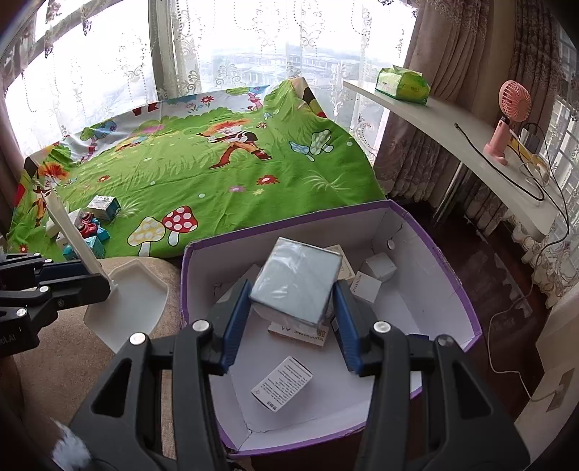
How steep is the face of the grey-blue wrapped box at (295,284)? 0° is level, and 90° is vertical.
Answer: 4 degrees
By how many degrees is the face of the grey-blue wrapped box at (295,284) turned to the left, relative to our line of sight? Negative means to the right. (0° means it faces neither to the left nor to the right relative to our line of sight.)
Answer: 3
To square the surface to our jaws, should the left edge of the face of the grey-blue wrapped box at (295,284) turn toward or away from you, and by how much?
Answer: Turn it toward me by 3 degrees
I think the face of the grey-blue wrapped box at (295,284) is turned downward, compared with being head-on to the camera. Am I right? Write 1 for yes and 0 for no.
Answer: 0
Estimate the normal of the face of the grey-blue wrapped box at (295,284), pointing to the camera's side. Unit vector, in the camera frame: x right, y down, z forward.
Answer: [-0.06, -0.63, -0.77]
